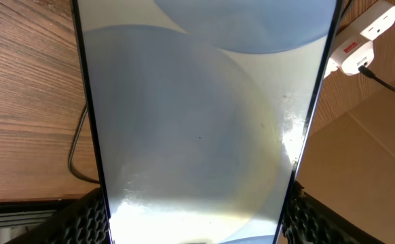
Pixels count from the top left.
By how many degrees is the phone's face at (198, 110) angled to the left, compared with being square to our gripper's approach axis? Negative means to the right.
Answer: -2
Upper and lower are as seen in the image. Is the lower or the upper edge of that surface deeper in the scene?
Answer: Lower.
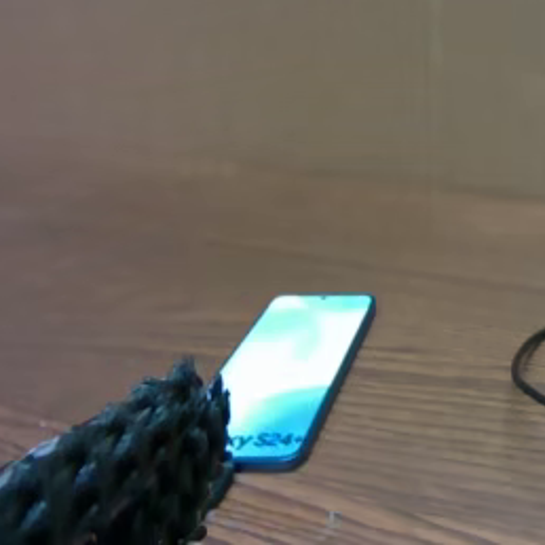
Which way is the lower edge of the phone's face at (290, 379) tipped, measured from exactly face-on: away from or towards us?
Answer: Towards.
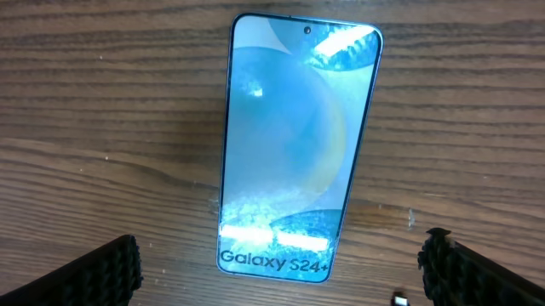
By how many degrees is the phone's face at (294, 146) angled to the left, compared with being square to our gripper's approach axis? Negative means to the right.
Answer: 2
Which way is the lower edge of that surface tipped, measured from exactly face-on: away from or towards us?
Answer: Away.
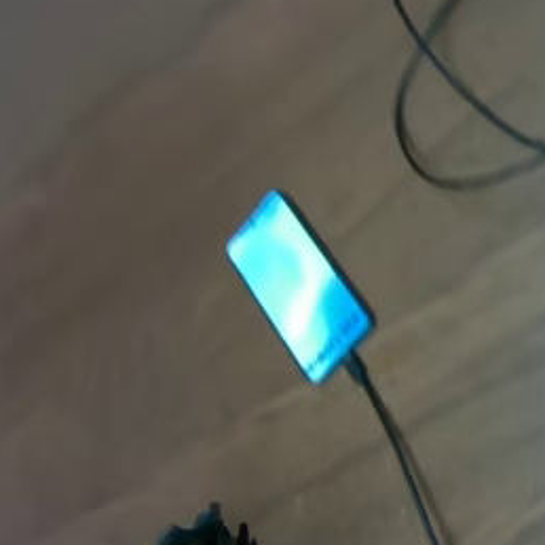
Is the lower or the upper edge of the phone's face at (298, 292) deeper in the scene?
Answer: Upper.
